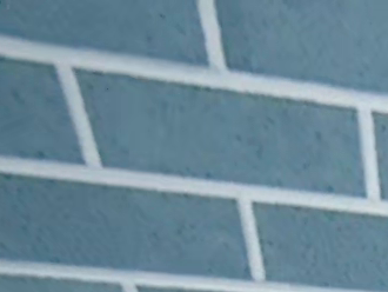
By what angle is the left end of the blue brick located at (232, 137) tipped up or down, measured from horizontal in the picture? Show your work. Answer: Ends: left (86, 117); right (360, 156)
Result: Up by 8 degrees
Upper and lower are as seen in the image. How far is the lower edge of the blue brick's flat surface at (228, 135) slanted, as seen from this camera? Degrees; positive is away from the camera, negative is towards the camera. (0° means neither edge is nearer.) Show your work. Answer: Normal (right, down, forward): (-0.19, 0.26, -0.95)
Result: 14
